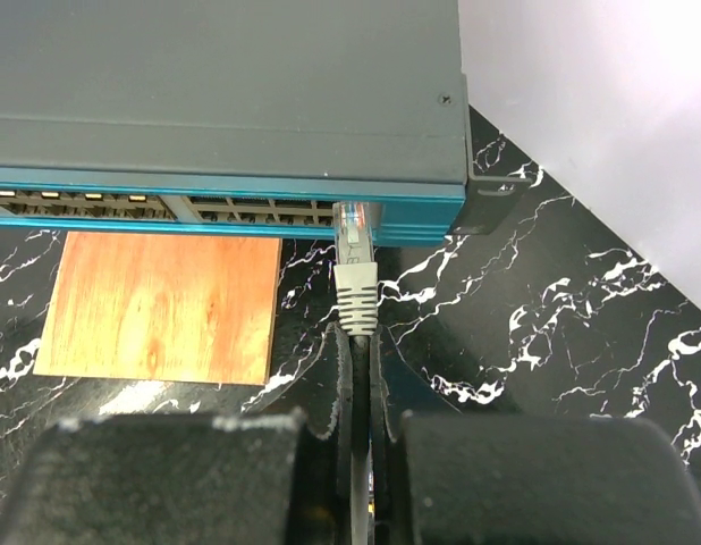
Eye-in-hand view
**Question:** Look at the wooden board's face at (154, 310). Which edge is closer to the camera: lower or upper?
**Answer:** lower

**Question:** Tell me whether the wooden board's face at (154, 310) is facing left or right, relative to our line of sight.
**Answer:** left

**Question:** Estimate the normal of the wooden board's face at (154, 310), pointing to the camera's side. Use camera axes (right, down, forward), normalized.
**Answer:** x=-0.08, y=-0.28, z=-0.96

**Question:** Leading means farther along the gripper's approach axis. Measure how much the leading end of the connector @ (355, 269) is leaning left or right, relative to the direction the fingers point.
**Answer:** 5° left

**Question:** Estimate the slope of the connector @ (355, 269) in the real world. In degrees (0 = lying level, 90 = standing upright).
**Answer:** 0°

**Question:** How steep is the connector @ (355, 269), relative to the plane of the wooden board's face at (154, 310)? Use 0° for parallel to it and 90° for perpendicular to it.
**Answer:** 1°

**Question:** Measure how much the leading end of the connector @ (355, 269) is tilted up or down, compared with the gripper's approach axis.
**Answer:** 24° up

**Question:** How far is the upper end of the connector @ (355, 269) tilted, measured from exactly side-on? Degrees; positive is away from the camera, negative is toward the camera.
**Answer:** 18

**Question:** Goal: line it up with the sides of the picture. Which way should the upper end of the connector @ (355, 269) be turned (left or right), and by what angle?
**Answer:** turn it 4° right

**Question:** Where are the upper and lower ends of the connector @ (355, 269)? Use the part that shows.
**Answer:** (350, 201) and (361, 336)

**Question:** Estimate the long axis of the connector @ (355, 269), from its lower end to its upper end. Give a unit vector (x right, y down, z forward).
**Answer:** x=-0.07, y=-0.95, z=0.30

